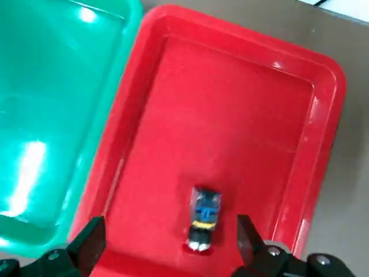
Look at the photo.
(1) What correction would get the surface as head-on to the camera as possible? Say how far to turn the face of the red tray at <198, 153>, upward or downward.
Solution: 0°.
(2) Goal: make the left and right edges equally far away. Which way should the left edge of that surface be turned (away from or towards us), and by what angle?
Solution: Turn it 6° away from us.
